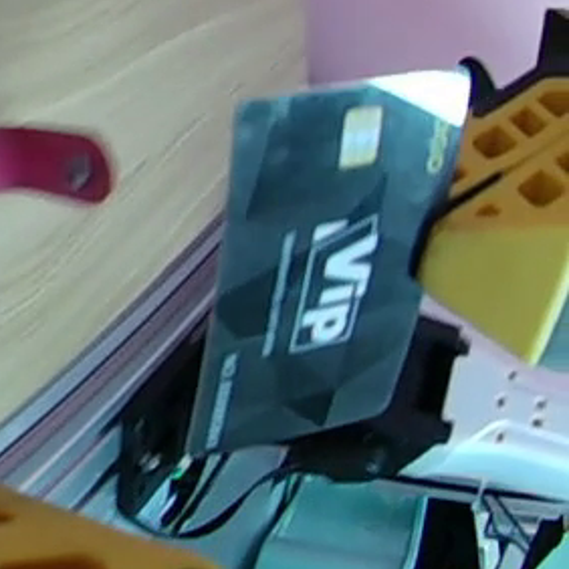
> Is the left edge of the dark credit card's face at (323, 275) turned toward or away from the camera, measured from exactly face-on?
toward the camera
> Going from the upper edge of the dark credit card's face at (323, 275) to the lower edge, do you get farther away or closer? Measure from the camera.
farther away
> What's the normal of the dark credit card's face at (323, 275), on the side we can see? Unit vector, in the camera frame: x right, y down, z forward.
[0.36, 0.56, -0.75]
